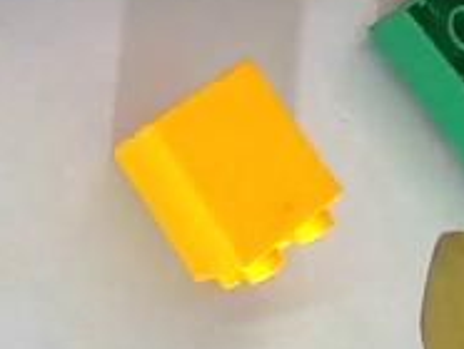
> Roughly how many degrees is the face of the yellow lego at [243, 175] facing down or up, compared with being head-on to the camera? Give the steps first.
Normal (right, down, forward): (0.36, -0.18, -0.91)
Result: Up by 11°
